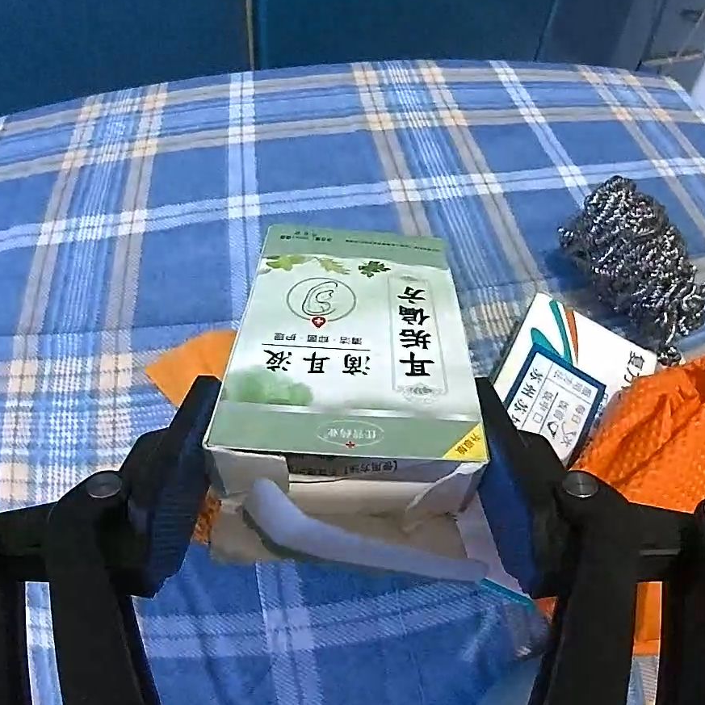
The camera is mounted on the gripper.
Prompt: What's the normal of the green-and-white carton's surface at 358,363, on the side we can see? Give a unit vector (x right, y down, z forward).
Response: (0.07, -0.68, -0.73)

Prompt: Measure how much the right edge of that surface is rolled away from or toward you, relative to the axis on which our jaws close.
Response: 3° away

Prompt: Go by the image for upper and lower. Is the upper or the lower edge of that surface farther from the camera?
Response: upper

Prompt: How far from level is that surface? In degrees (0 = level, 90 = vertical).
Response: 16°

